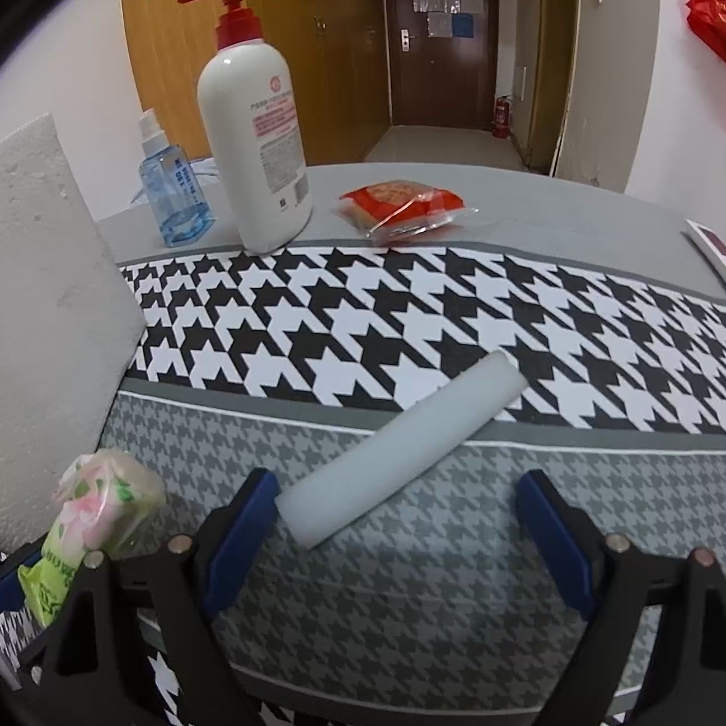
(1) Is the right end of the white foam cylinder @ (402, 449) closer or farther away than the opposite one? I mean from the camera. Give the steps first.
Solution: Ends: right (513, 363); left (288, 529)
Axis, left to right (right, down, forward): x=0.82, y=-0.51, z=0.27
Result: farther away
